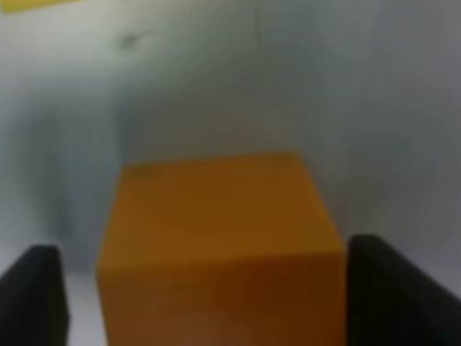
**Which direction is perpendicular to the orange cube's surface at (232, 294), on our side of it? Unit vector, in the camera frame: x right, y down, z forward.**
(0.10, 0.39, -0.92)

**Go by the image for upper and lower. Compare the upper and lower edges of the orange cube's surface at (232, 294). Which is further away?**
The lower edge.

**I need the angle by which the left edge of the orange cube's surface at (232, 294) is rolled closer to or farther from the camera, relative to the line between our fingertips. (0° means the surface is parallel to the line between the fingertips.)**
1° farther from the camera.

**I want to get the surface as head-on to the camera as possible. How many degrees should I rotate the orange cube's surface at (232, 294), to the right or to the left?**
Turn it 7° to the left.

